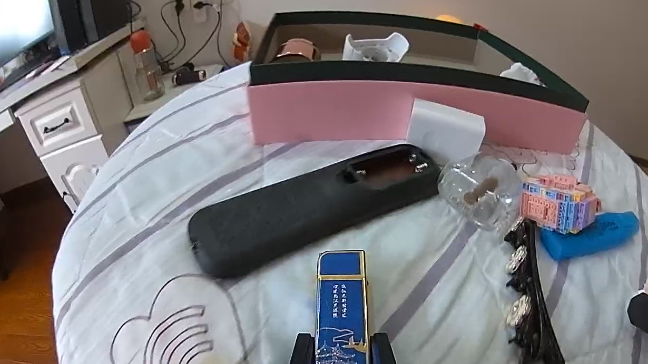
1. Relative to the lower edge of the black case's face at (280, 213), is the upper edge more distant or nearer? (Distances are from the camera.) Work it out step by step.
Normal (right, down, forward): x=0.03, y=-0.75, z=-0.67
Result: More distant
